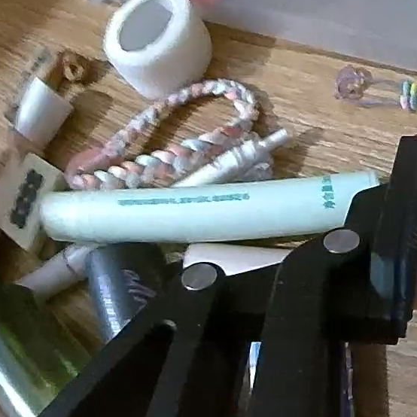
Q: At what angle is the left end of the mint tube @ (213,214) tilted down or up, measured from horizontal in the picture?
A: 4° down
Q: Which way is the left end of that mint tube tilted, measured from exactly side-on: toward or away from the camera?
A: away
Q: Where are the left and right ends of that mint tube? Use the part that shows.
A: (40,218) and (389,194)
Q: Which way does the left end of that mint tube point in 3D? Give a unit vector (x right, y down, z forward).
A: (-0.94, 0.10, 0.33)
